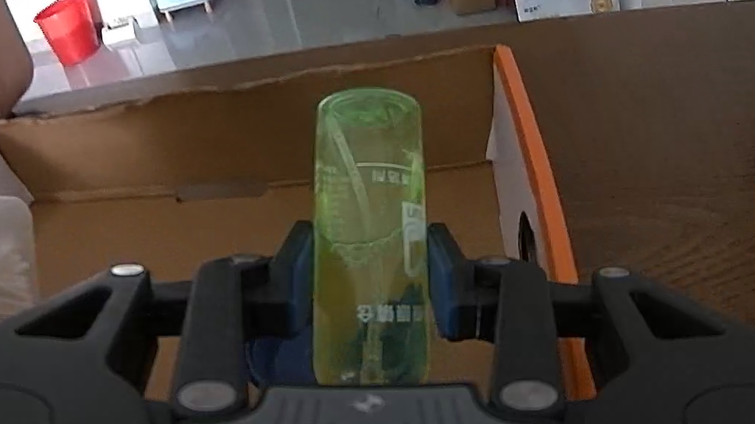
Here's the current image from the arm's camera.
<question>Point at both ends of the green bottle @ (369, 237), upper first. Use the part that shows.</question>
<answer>(368, 88) and (371, 385)</answer>
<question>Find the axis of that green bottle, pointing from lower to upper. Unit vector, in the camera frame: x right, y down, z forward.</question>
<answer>x=-0.02, y=-0.92, z=0.38</answer>
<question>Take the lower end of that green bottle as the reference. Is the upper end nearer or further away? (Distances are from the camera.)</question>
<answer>Further away.</answer>
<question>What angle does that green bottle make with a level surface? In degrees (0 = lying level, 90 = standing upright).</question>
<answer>22°.</answer>
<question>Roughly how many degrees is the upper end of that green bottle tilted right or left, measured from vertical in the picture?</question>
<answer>1° left.</answer>
